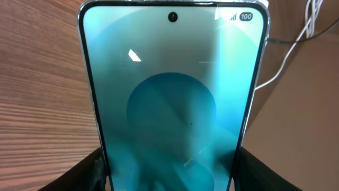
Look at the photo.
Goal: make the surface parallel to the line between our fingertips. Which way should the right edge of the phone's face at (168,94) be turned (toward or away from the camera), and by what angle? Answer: 0 degrees.
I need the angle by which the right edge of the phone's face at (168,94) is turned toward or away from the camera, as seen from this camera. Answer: 0 degrees.
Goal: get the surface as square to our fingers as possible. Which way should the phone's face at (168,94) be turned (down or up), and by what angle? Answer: Turn it 4 degrees down.
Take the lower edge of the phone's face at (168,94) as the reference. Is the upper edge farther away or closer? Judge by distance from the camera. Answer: Closer.
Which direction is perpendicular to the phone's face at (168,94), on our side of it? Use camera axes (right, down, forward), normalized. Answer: x=0.00, y=0.38, z=-0.93
